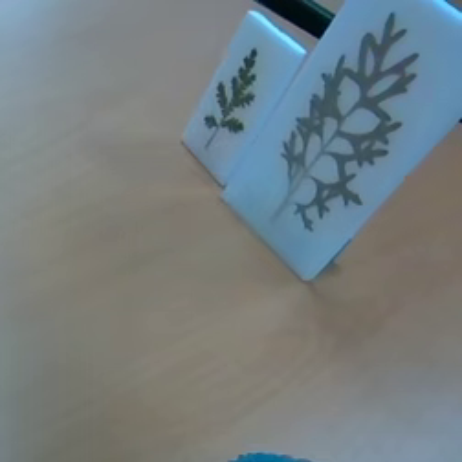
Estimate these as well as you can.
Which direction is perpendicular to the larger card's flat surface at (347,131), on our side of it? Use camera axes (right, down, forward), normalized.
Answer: x=-0.67, y=0.15, z=-0.73
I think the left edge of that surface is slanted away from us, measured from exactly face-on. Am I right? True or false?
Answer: true
